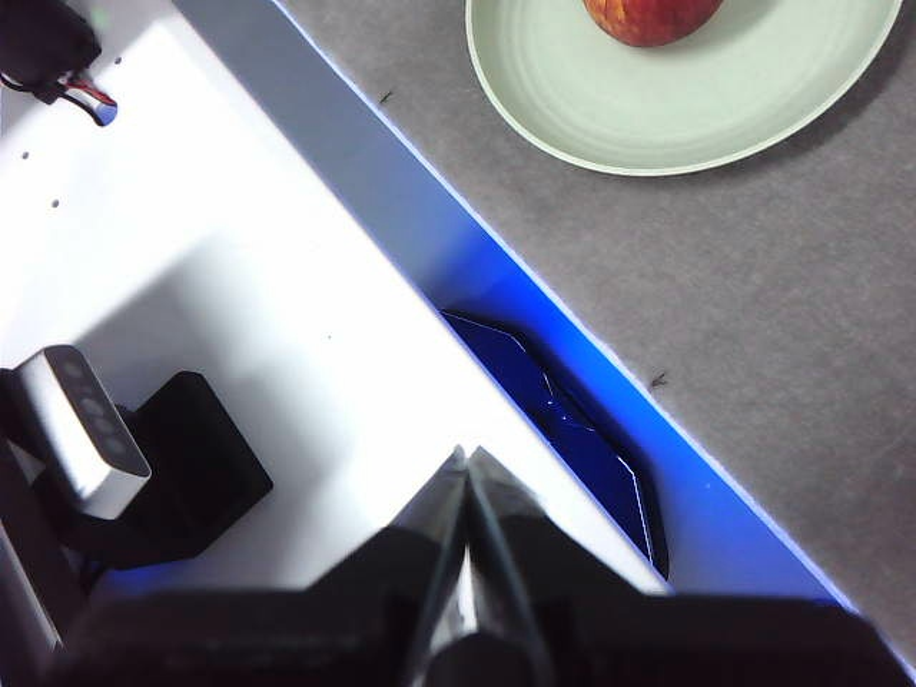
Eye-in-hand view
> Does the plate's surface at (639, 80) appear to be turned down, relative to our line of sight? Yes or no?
no
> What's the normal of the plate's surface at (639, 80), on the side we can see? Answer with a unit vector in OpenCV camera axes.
(-0.31, -0.19, -0.93)
